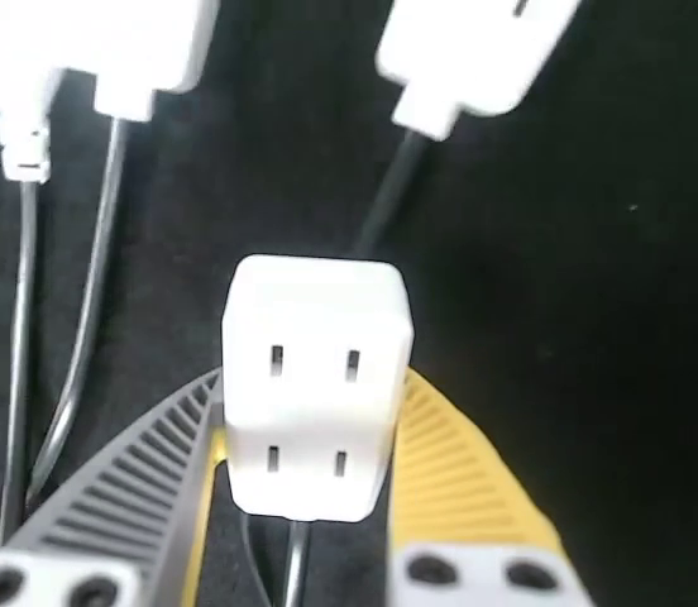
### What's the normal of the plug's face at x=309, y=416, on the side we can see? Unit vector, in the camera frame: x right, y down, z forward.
[0.03, 0.48, -0.88]

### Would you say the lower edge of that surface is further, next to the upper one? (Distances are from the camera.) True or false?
true

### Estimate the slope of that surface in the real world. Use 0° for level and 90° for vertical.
16°

